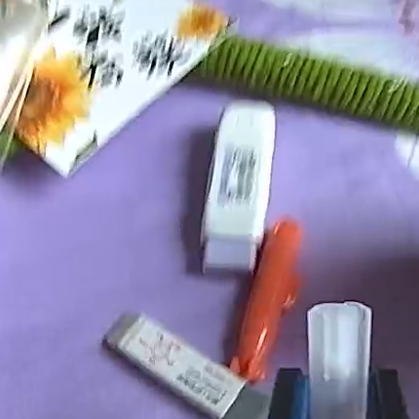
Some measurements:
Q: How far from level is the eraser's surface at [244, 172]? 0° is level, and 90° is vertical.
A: 5°
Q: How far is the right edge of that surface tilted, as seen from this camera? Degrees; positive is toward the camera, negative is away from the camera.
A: 0
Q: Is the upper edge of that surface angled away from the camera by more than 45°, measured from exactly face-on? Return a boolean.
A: false
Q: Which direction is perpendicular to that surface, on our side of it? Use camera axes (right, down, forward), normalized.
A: [-0.06, -0.50, -0.86]
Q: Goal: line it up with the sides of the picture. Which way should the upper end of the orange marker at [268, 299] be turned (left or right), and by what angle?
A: turn it left by 17°
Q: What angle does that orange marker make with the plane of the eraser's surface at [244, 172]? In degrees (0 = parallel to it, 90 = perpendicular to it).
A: 1°
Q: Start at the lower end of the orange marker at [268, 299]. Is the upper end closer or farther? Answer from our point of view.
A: farther
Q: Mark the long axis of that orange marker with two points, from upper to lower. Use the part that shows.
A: [292, 219] and [244, 378]
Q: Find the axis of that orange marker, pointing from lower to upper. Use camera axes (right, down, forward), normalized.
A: [0.33, -0.82, 0.48]
